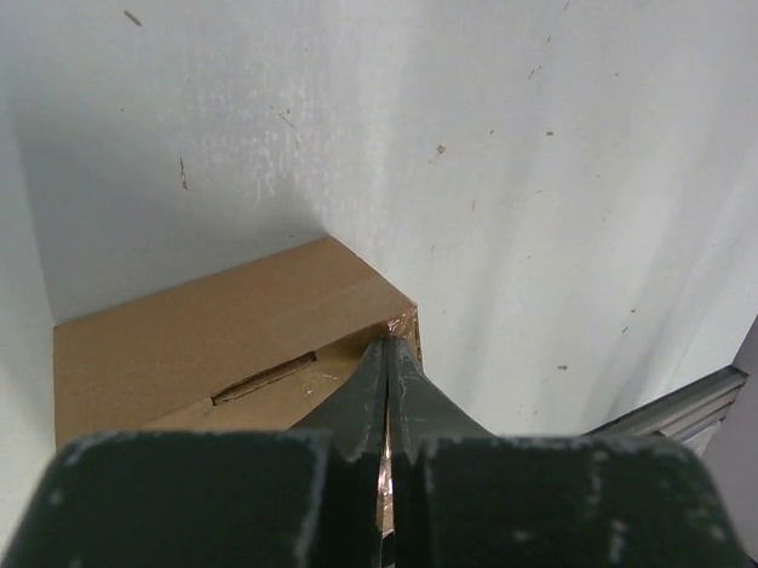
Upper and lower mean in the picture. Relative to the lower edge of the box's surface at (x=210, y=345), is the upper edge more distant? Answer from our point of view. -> yes
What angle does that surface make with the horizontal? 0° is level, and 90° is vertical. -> 90 deg
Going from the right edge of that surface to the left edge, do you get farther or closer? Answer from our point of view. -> farther
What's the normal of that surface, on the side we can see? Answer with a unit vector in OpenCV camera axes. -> [-0.08, -0.84, -0.53]
